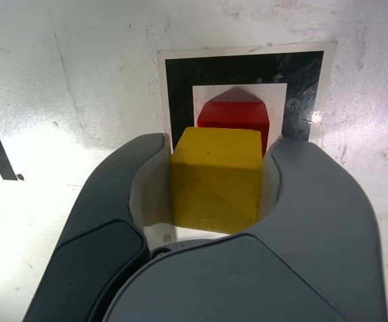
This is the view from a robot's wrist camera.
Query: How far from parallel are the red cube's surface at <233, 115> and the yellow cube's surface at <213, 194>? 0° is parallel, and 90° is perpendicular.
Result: 83 degrees
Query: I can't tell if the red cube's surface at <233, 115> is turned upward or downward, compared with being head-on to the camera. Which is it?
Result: up
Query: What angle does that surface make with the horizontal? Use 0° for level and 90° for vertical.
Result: 90 degrees
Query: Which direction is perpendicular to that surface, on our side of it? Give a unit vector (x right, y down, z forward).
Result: x=-0.03, y=-0.88, z=-0.48
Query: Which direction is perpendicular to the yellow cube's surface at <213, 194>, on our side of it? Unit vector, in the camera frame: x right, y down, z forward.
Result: x=-0.20, y=0.37, z=-0.91
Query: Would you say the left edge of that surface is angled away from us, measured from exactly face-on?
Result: yes
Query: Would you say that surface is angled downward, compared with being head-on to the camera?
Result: yes
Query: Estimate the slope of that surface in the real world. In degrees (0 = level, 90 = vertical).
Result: 7 degrees
